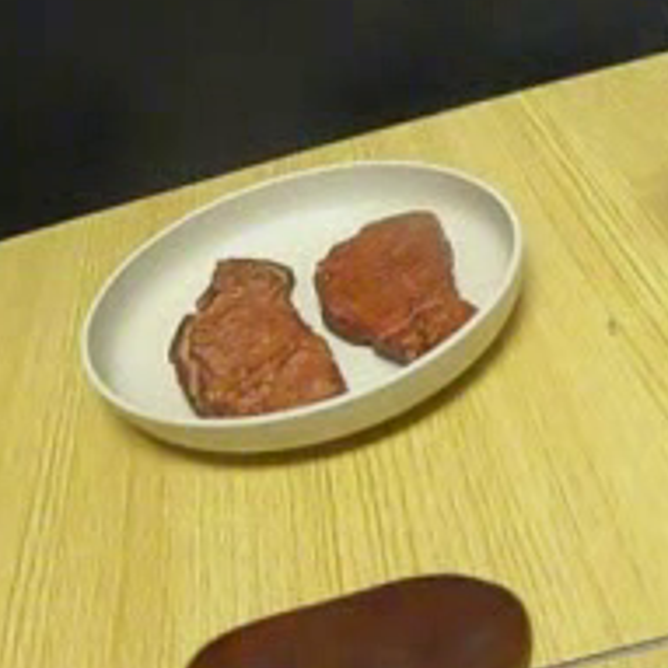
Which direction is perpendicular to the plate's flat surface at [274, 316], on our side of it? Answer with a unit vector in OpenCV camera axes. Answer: x=-0.27, y=-0.72, z=-0.64
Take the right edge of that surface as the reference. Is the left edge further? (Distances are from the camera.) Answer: yes
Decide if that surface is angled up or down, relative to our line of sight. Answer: up
